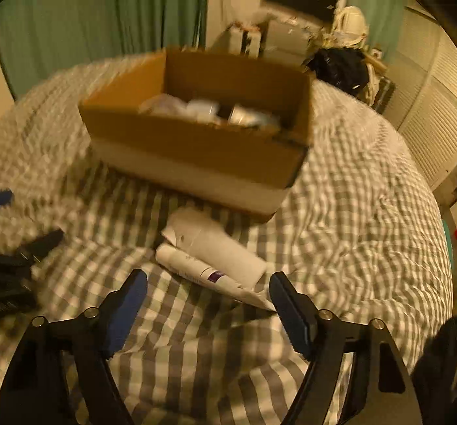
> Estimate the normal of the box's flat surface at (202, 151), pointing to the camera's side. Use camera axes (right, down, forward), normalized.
(-0.30, 0.81, -0.51)
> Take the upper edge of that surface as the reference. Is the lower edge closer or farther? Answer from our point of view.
Farther.
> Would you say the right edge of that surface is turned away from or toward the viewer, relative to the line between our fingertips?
Toward.
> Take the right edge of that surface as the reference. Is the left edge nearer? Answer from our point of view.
Nope.
